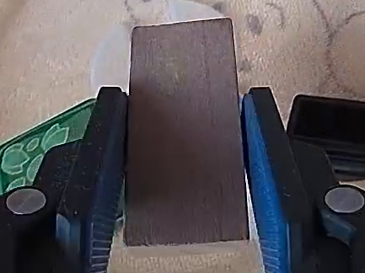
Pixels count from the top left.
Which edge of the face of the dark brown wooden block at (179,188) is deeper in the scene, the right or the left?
Left.

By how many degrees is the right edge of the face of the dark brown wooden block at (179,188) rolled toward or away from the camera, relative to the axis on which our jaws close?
Toward by 7°.

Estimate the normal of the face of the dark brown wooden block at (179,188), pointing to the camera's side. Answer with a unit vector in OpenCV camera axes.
[-0.14, -0.23, -0.96]

